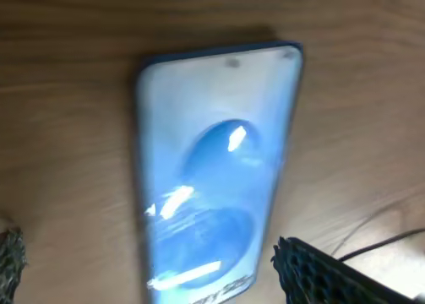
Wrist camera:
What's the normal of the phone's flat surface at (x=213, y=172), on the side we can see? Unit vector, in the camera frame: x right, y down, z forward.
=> x=0.57, y=0.41, z=-0.71
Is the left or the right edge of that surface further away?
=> right
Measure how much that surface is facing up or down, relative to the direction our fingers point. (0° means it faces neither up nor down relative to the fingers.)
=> down by 1 degree
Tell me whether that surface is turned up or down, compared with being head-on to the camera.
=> down
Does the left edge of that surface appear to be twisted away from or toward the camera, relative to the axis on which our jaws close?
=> toward
